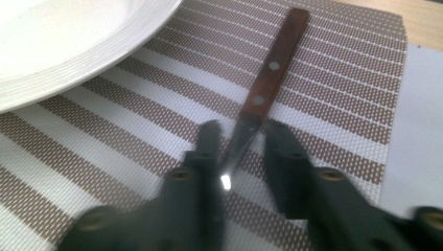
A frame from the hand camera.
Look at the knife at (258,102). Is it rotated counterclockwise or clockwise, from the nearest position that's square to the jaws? clockwise
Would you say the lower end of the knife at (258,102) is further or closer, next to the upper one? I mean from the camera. closer
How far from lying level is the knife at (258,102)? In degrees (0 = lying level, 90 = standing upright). 3 degrees
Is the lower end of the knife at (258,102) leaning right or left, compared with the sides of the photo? left
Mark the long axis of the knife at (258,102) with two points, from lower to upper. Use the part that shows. (220,185) and (301,8)
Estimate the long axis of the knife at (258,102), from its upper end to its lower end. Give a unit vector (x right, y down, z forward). (-0.42, 0.81, -0.42)
